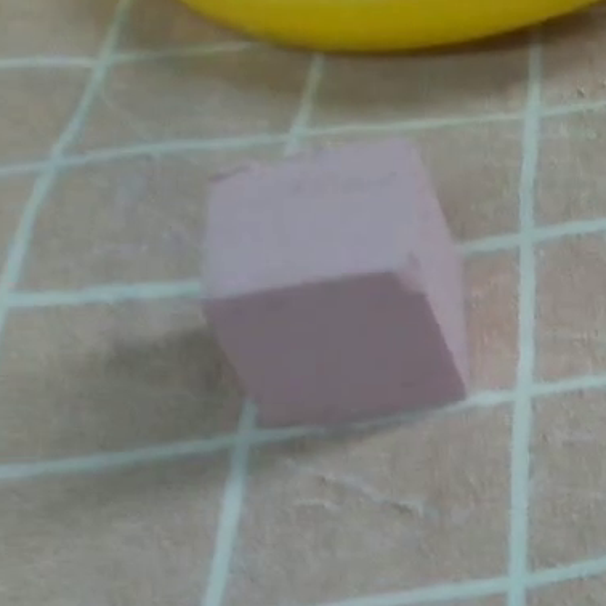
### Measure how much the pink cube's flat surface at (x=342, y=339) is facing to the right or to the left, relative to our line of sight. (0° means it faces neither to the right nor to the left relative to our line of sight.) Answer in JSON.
{"direction": "left", "degrees": 6}

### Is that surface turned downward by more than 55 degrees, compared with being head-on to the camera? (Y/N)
N

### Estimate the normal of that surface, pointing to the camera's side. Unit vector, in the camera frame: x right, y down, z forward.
(-0.10, 0.70, -0.71)

